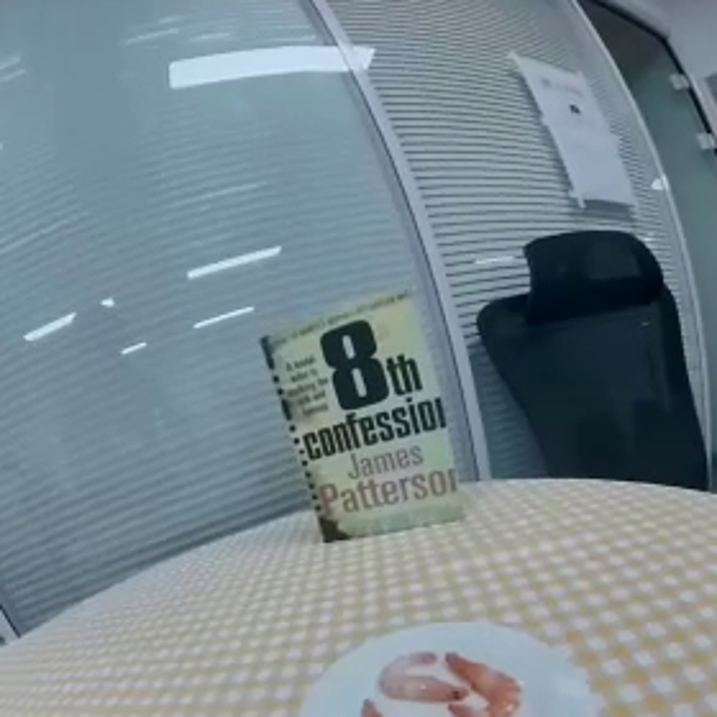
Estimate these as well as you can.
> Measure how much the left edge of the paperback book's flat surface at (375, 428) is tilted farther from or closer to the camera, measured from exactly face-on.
Farther by 8 degrees
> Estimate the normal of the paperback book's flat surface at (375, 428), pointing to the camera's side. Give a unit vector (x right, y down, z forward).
[-0.18, -0.02, -0.98]
